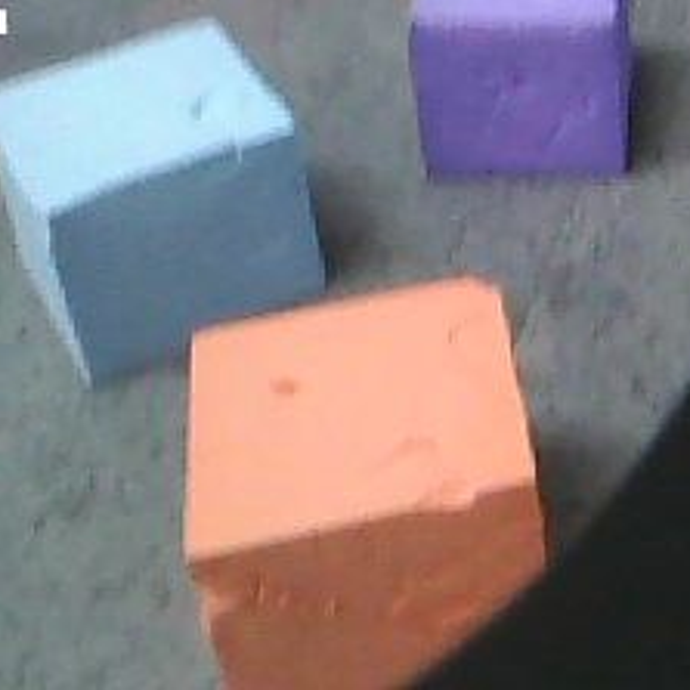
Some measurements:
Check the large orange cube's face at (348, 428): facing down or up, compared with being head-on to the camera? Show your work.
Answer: Normal (right, down, forward): [-0.12, -0.75, -0.65]
Result: up
